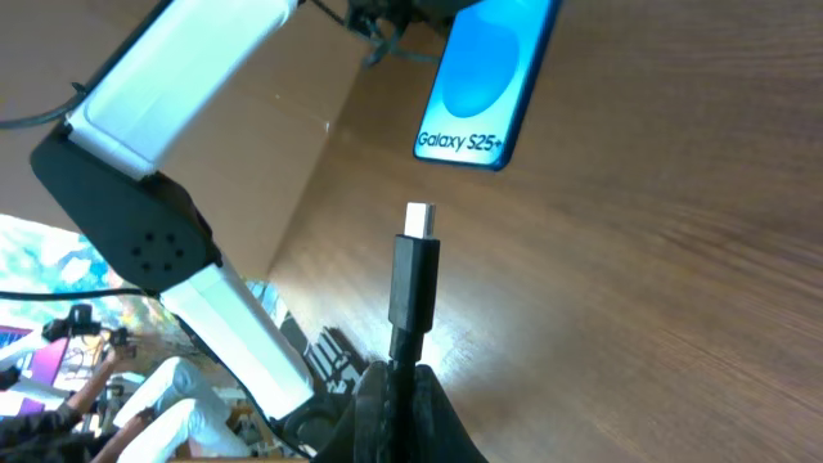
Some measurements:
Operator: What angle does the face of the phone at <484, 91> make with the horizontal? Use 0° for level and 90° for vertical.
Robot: 6 degrees
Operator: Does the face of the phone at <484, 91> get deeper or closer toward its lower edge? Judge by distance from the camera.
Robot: Closer
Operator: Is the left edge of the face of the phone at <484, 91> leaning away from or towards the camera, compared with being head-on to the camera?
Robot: Away
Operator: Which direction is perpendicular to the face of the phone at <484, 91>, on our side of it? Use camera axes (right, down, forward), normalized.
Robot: [-0.71, -0.20, -0.67]
